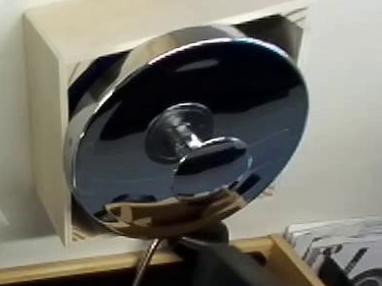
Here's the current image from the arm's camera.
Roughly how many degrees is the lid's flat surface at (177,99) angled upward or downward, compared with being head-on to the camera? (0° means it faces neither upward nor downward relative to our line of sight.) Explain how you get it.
Normal (right, down, forward): x=0.42, y=0.56, z=-0.71
Result: 34 degrees downward

